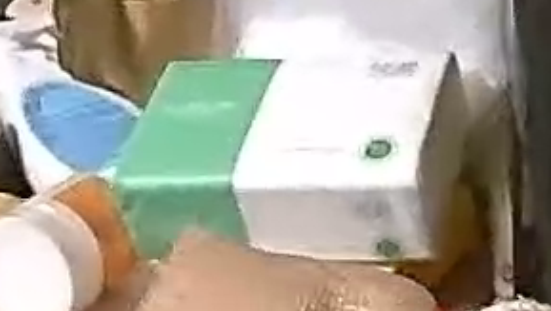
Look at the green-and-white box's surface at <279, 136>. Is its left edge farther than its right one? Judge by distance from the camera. yep
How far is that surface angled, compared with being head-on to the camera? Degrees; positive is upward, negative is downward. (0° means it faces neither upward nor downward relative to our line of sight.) 51
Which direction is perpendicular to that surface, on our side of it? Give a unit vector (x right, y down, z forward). (-0.25, -0.75, -0.62)
